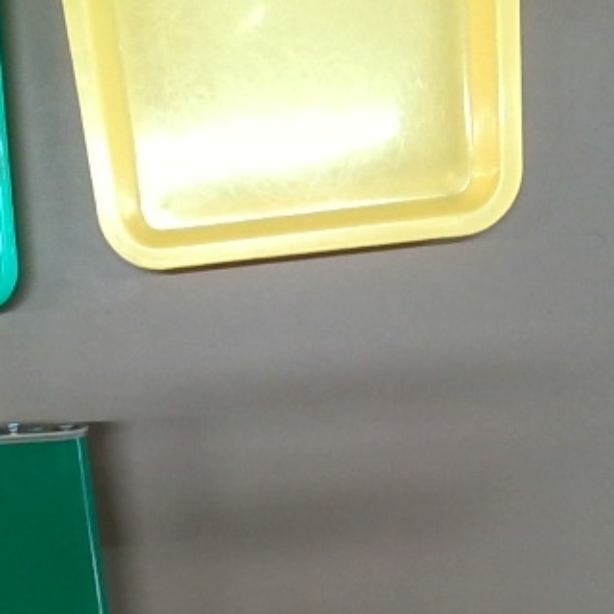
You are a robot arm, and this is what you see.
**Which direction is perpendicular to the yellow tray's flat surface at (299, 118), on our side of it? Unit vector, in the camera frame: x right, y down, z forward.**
(0.04, 0.07, -1.00)

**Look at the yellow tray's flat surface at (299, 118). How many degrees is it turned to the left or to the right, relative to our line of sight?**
2° right

